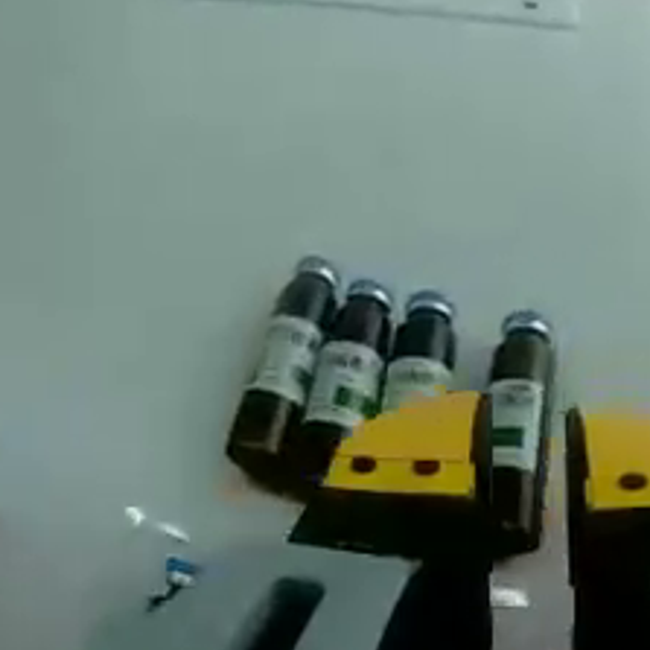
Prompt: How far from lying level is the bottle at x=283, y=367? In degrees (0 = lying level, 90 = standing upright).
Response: 0 deg

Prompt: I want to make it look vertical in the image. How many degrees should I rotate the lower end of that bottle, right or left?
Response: Turn it right by 20 deg

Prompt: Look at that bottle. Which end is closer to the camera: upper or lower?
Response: The lower end

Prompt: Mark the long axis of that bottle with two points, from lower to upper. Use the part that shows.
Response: x=246, y=474 and x=324, y=260

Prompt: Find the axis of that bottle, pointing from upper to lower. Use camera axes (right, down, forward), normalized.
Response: x=-0.29, y=0.79, z=-0.54

